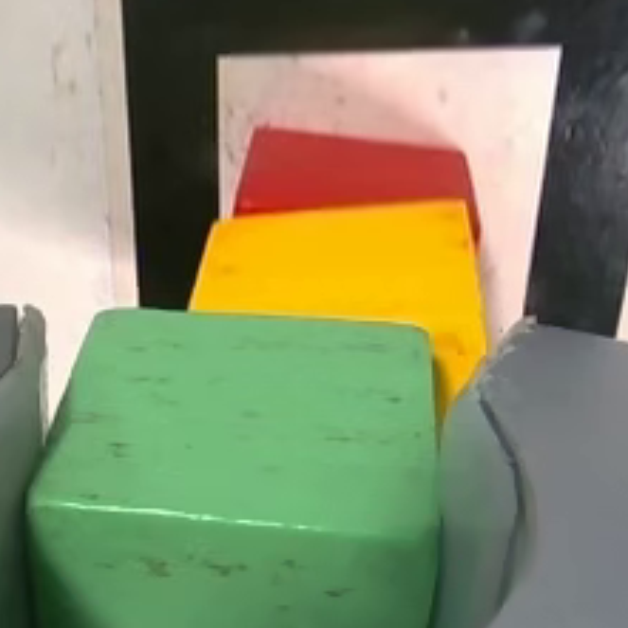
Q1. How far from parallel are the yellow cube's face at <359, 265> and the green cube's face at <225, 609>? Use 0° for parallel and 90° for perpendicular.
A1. 86°.

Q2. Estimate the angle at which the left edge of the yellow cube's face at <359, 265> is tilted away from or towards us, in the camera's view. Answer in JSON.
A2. {"direction": "away", "degrees": 7}

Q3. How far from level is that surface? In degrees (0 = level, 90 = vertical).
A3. 88°.

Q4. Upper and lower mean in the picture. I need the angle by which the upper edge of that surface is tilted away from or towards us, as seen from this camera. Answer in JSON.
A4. {"direction": "away", "degrees": 63}

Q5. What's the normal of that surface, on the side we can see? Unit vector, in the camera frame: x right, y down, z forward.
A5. [-0.07, -0.87, -0.49]

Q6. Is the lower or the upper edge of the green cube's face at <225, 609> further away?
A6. The lower edge.

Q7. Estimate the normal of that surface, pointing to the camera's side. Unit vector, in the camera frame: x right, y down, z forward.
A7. [-0.03, 0.42, -0.91]

